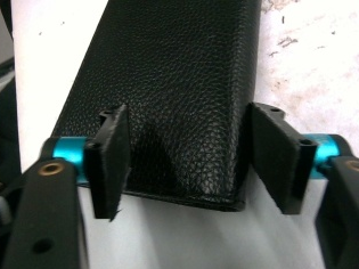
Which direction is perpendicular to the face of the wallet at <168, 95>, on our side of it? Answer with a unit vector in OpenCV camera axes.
[-0.27, -0.41, -0.87]
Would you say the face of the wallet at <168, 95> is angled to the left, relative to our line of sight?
Yes.
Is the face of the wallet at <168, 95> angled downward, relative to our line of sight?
No.
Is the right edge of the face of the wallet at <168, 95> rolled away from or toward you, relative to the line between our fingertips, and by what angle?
18° toward.
